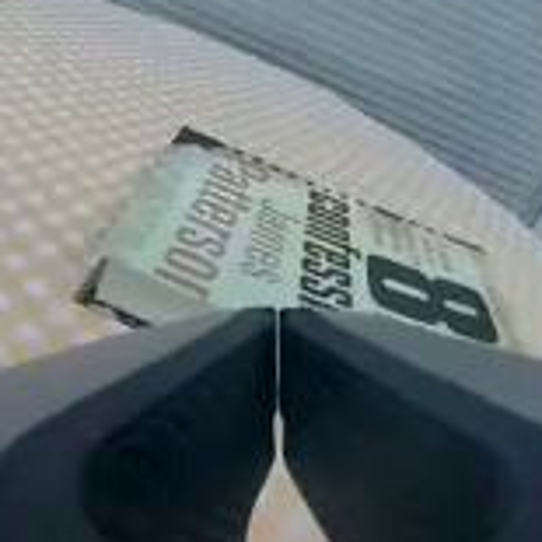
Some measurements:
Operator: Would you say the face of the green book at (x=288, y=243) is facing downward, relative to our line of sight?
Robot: No
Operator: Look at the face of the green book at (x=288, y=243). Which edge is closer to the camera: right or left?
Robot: The left edge
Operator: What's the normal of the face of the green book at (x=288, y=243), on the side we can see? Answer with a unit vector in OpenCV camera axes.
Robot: [0.37, -0.72, -0.58]
